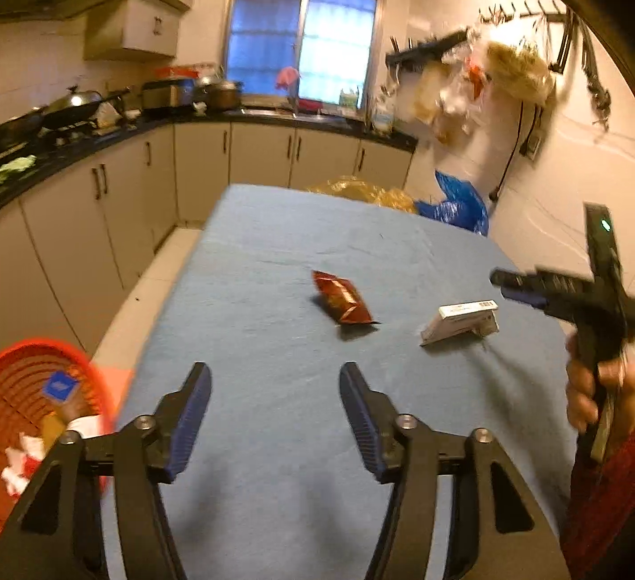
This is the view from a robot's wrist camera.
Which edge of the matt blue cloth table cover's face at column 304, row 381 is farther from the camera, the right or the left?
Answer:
the right edge
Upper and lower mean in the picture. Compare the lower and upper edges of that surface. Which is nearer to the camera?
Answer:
the lower edge
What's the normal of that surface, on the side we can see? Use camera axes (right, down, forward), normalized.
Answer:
[0.21, -0.75, -0.62]
